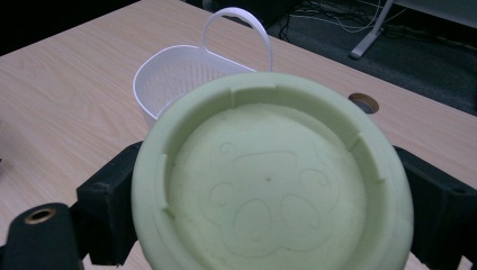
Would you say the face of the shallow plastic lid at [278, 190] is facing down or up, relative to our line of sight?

up

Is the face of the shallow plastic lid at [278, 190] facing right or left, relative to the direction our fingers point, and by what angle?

1° right

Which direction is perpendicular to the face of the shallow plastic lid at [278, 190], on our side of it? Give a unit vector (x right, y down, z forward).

x=0.03, y=-0.45, z=-0.89

